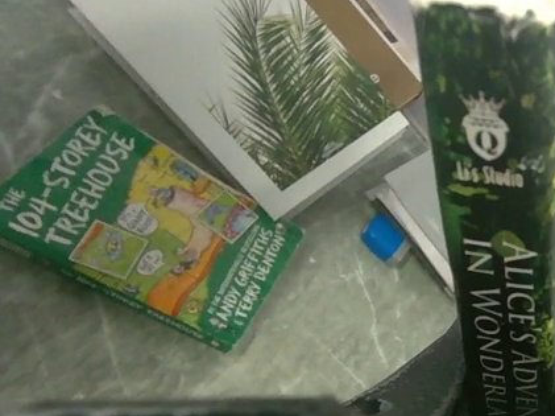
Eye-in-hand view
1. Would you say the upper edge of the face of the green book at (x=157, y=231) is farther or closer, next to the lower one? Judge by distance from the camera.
Farther.
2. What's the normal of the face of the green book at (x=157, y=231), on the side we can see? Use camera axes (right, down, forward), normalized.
(0.33, -0.42, -0.84)
